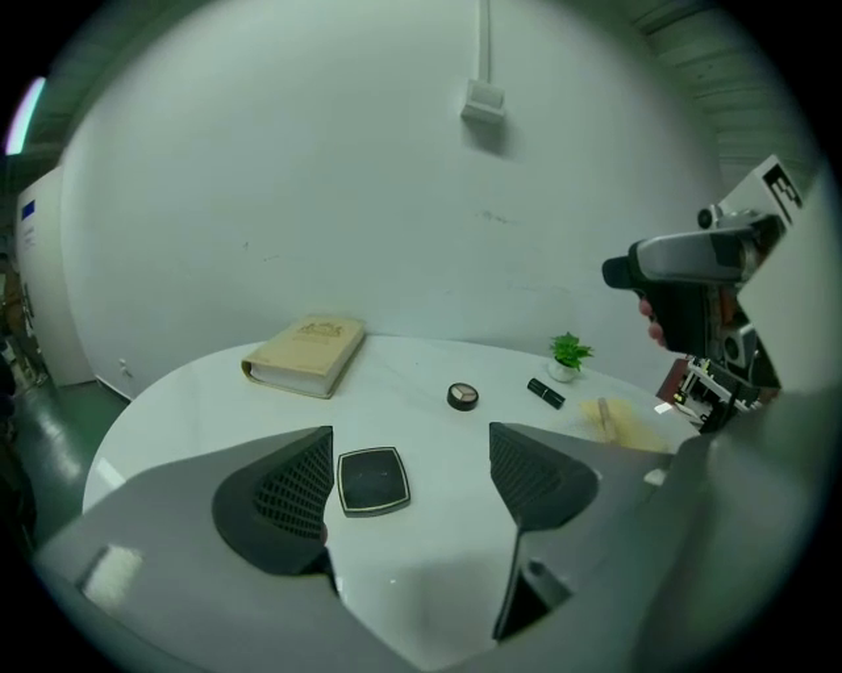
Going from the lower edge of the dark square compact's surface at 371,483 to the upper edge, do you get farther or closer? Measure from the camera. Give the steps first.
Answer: Normal (right, down, forward): [0.14, -0.88, -0.45]
Result: Farther
